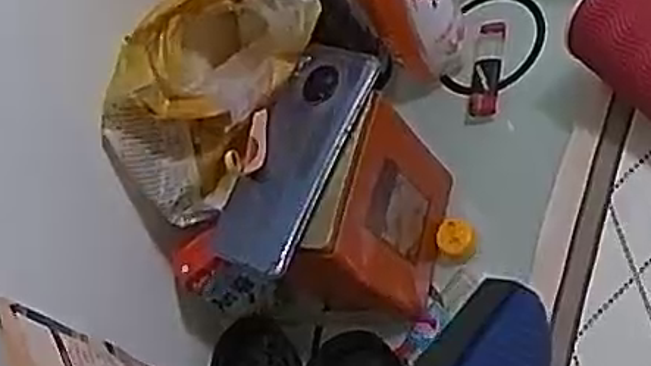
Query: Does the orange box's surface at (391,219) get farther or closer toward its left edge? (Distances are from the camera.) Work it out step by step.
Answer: Normal (right, down, forward): x=0.77, y=0.04, z=-0.64
Result: closer
